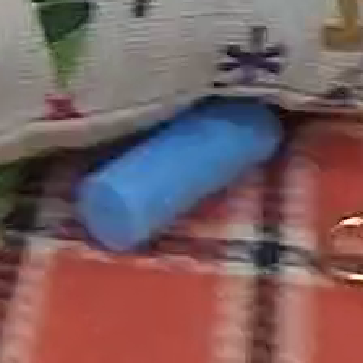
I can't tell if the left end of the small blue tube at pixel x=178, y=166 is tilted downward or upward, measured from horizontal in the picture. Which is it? down
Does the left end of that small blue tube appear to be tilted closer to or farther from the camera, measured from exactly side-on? closer
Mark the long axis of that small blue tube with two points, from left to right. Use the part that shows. x=85, y=229 and x=274, y=106
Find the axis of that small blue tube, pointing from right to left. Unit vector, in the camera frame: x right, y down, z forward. x=-0.77, y=0.49, z=-0.41
